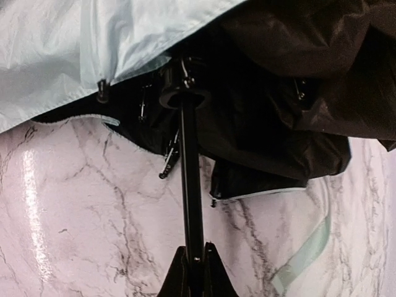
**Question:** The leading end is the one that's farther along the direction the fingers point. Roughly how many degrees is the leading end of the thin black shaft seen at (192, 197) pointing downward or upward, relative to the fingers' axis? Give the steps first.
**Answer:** Ends: upper (186, 97); lower (198, 296)
Axis, lower to upper (right, down, forward): x=-0.07, y=-0.98, z=0.18
Fingers: x=-0.03, y=-0.44, z=0.90
Result: 53° up.

